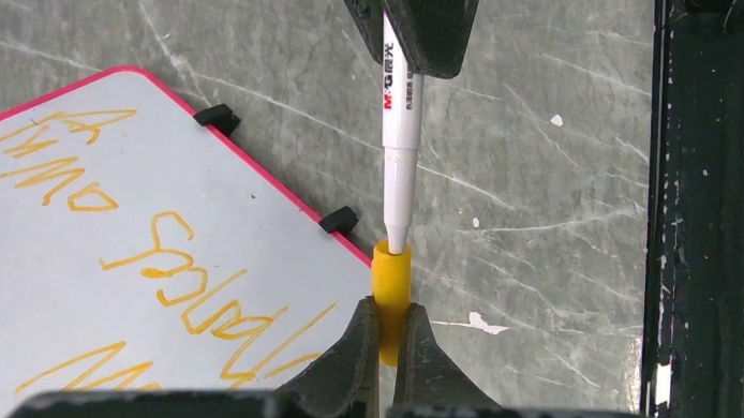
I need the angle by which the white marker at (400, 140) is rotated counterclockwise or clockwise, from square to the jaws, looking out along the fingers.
Clockwise by 1 degree.

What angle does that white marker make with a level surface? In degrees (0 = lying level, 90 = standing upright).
30 degrees.

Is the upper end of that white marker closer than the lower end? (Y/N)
Y

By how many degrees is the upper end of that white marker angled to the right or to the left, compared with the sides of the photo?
To the right by 1 degree.

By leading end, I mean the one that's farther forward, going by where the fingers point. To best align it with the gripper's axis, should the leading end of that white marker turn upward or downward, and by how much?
Turn it downward by 65 degrees.

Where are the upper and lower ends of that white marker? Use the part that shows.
(401, 14) and (399, 253)

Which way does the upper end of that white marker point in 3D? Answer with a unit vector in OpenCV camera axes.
[-0.01, -0.94, -0.34]

